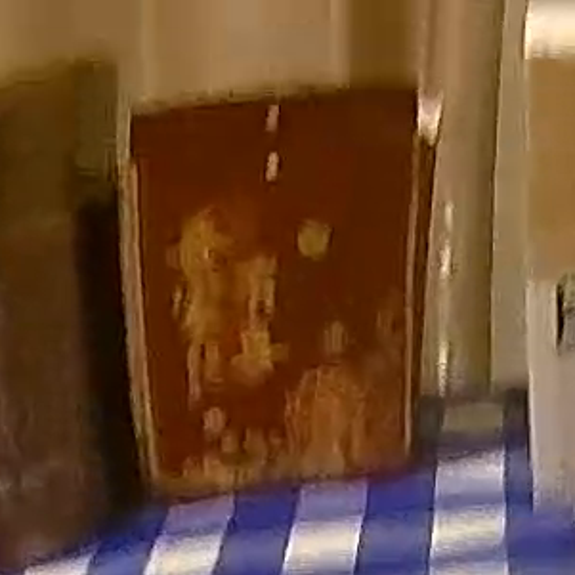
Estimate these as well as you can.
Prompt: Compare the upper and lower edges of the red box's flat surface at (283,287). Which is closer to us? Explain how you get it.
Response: Normal (right, down, forward): (-0.11, 0.28, -0.95)
Result: the upper edge

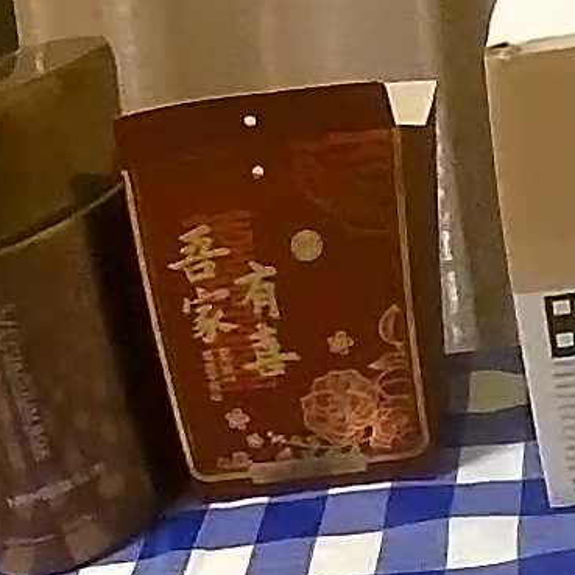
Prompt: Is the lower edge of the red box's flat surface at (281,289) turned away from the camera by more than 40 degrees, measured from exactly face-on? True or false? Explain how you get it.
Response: Normal (right, down, forward): (-0.20, 0.42, -0.89)
Result: false

